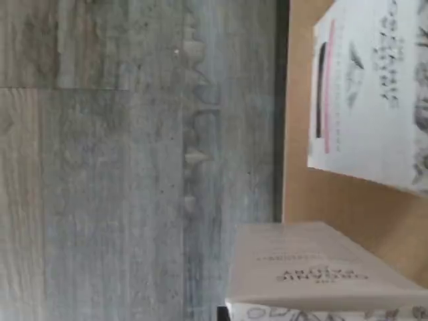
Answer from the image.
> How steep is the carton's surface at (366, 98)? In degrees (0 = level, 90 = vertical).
89°
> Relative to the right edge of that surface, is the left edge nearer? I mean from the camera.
No
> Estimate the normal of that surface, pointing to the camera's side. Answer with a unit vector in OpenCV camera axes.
[-1.00, 0.01, -0.01]
